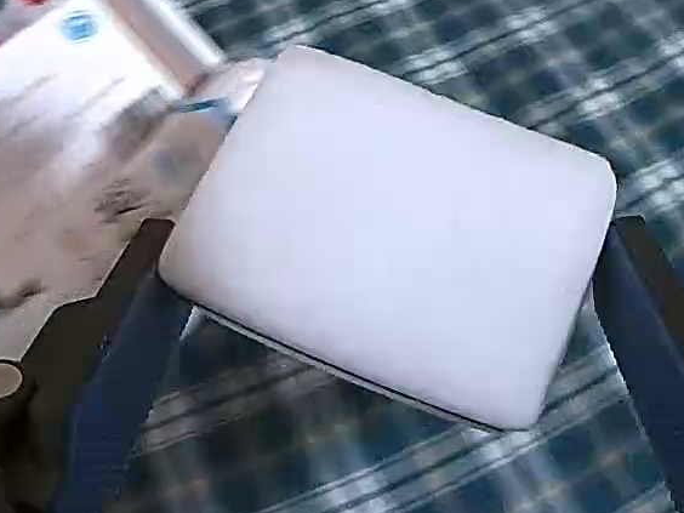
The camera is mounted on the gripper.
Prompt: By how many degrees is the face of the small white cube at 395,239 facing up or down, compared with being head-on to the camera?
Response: 15° up.

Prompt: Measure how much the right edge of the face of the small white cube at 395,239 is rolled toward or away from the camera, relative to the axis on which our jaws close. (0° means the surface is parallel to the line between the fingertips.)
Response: 2° away from the camera.

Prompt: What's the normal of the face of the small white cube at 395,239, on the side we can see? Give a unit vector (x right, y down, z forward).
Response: [-0.02, -0.24, -0.97]

